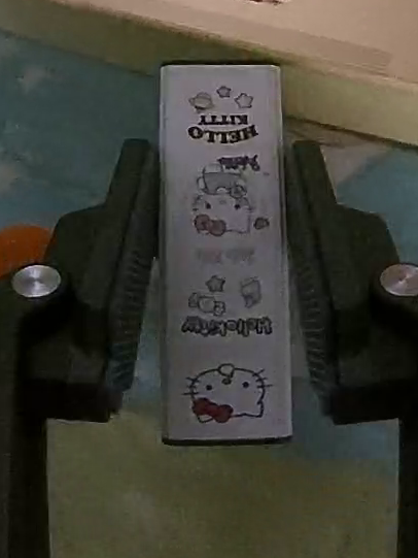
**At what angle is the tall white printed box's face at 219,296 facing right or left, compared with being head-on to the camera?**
left by 3 degrees

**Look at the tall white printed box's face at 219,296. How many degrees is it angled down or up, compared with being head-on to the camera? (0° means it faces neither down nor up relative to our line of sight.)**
up by 5 degrees

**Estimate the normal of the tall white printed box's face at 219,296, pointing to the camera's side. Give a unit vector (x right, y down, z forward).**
[-0.08, -0.11, -0.99]

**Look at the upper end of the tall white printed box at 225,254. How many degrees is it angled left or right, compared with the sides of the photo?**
0 degrees

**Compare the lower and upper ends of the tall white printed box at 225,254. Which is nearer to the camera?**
lower

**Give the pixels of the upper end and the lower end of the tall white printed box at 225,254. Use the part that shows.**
226,63 and 224,443

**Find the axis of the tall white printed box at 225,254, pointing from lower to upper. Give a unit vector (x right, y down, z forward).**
[0.01, -1.00, 0.10]

